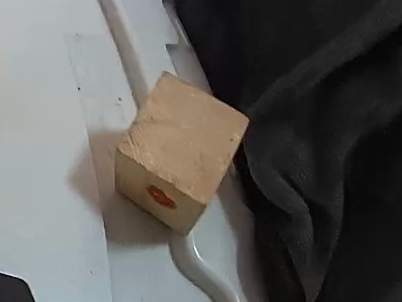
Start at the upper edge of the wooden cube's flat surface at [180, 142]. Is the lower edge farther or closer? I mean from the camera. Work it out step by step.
Normal (right, down, forward): [0.20, -0.41, -0.89]
Result: Closer.

